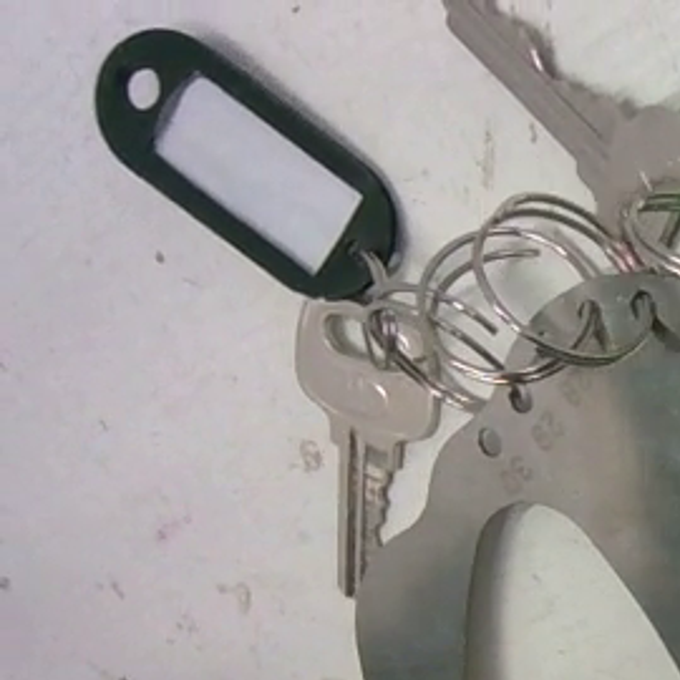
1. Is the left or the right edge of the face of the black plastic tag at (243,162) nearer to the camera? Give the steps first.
Normal (right, down, forward): x=-0.72, y=0.11, z=-0.69
Result: Right
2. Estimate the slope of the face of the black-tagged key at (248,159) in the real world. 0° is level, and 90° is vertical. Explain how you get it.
Normal (right, down, forward): x=-0.72, y=0.11, z=-0.68
Up: x=-0.75, y=0.15, z=-0.64
Result: 4 deg
